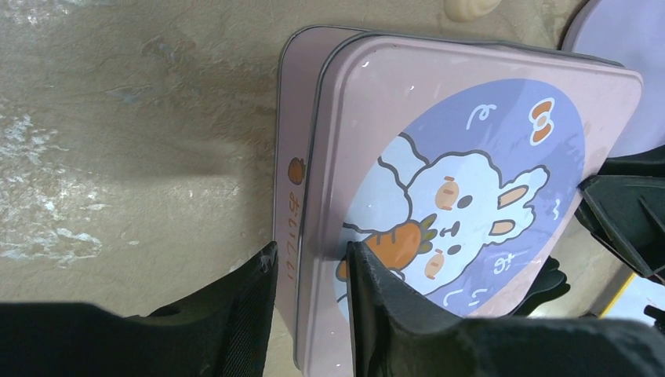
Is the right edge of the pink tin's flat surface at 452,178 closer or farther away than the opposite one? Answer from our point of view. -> Farther away.
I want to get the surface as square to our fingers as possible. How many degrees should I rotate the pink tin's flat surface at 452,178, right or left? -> Turn it 26 deg left.
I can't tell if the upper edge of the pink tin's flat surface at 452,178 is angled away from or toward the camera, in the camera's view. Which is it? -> Toward.
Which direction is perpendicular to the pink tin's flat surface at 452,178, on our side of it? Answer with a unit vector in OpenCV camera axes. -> x=0.41, y=0.47, z=-0.78
